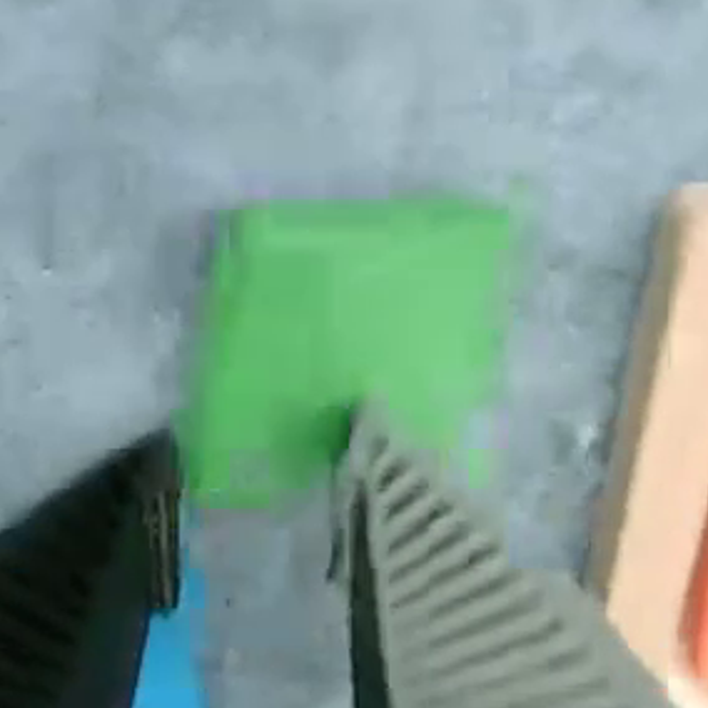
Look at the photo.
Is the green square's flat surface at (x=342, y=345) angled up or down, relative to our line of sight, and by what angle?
36° down

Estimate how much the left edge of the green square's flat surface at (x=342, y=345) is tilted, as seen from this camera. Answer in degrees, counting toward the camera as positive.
11

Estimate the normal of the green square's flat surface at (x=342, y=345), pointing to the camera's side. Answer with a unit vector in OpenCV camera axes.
(0.17, 0.59, -0.79)

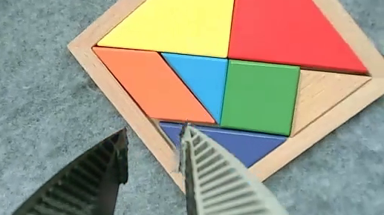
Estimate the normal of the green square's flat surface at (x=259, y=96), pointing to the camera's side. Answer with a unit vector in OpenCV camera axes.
(0.03, 0.12, -0.99)

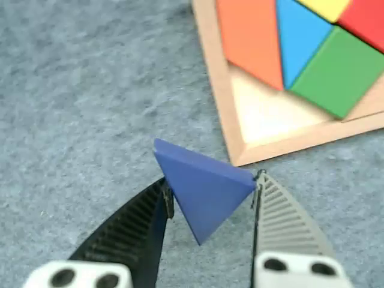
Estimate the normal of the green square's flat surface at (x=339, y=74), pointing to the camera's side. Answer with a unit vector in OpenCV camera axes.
(-0.03, 0.40, -0.92)

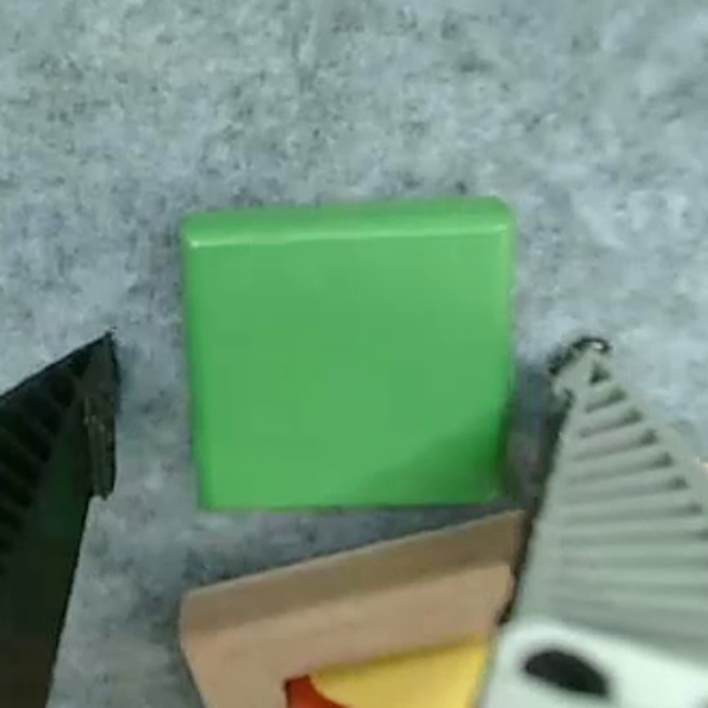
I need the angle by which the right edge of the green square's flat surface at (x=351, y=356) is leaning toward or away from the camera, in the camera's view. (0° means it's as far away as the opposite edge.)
7° away

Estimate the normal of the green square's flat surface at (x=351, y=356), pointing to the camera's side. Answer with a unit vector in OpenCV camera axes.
(0.11, 0.42, -0.90)

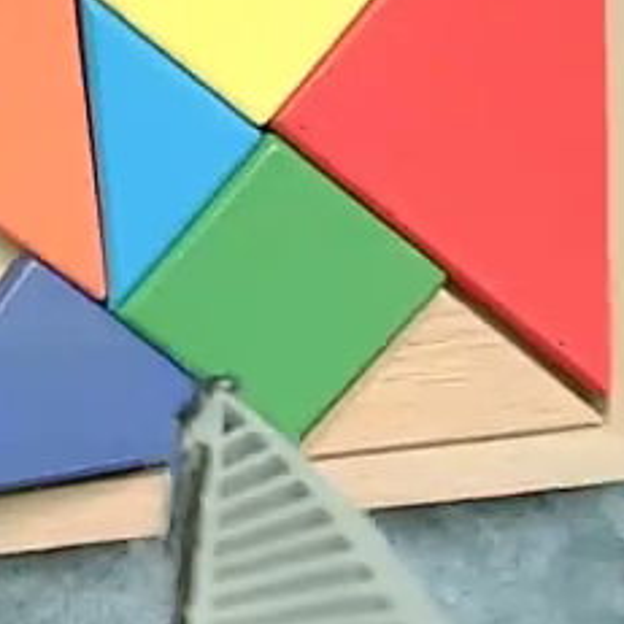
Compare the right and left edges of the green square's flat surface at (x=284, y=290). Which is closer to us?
left

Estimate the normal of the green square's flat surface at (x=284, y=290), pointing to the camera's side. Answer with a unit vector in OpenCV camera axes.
(0.35, 0.23, -0.91)

